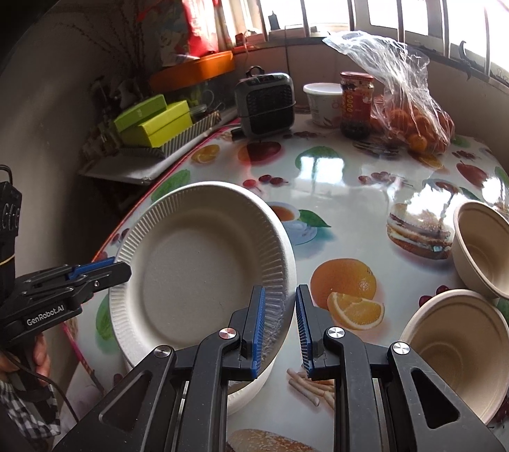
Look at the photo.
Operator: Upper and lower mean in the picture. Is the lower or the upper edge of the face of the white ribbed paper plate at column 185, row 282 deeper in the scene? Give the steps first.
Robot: Normal (right, down, forward): x=-0.25, y=-0.43, z=-0.87
Result: Upper.
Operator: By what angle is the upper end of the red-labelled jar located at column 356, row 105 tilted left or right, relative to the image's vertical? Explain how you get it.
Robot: Ends: upper column 356, row 72; lower column 355, row 139
Result: 1° right.
